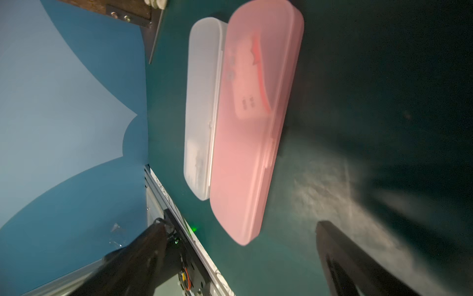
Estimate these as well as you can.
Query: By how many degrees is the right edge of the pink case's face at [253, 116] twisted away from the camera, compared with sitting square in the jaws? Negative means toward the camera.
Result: -47
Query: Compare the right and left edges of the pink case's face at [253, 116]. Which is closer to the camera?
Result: The right edge
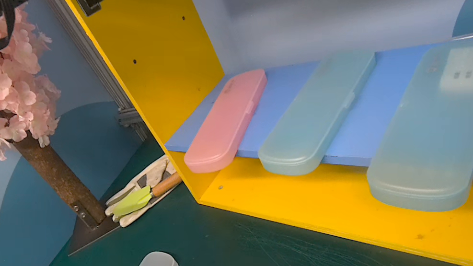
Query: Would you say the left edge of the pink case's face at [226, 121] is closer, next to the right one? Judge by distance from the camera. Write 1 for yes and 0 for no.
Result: 0
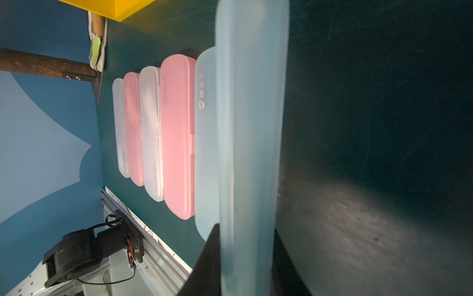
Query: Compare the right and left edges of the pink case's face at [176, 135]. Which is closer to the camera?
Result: The right edge
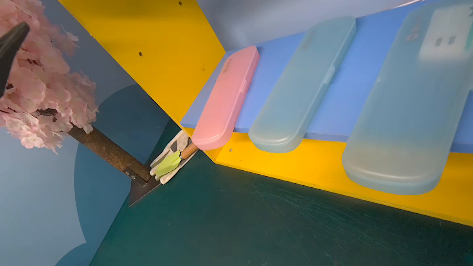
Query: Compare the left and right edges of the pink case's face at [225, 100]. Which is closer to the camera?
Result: The right edge
